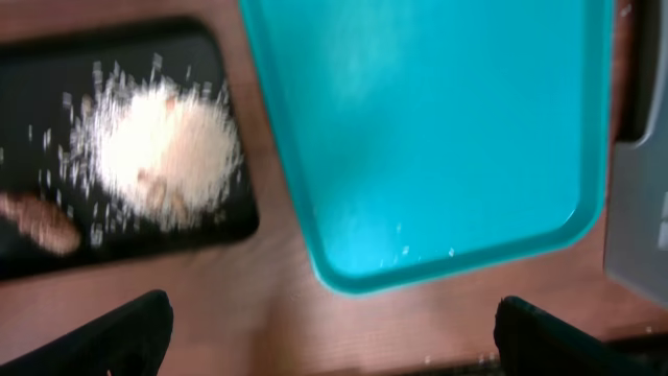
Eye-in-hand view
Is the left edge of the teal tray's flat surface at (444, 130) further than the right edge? No.
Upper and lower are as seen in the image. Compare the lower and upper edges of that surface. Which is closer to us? Upper.
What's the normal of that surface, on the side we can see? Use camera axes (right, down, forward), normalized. x=0.08, y=0.30, z=-0.95
